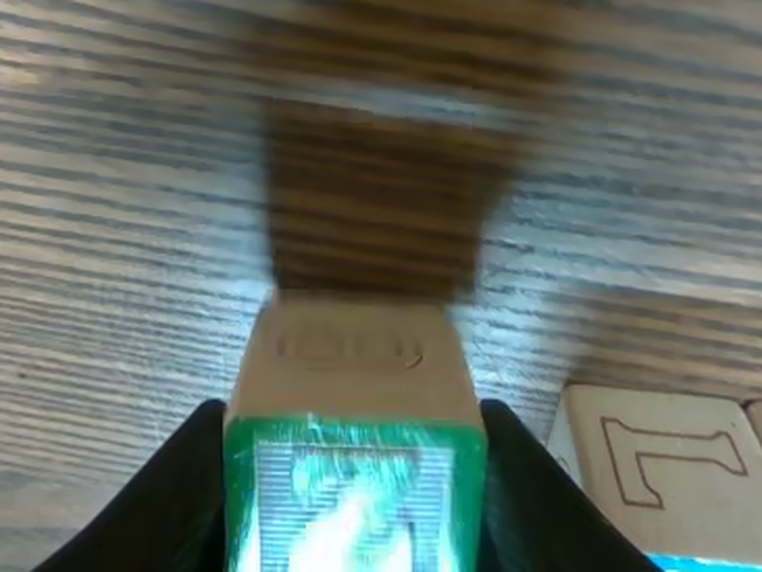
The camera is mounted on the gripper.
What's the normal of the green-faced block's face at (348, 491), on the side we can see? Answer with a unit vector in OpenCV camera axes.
x=0.04, y=0.31, z=-0.95
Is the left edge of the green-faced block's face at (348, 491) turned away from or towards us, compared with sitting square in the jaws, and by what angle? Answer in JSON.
{"direction": "away", "degrees": 1}
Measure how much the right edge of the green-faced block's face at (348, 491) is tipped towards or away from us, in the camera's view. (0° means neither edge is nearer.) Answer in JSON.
{"direction": "none", "degrees": 0}
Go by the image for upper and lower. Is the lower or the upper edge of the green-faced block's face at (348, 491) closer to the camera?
The upper edge
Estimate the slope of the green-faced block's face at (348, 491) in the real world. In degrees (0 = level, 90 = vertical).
21°
